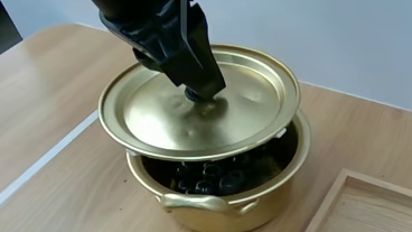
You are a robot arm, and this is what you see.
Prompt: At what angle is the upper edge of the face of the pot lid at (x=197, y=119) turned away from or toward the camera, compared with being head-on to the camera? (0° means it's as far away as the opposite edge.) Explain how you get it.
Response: Normal (right, down, forward): x=-0.10, y=-0.80, z=-0.59
Result: away by 53°

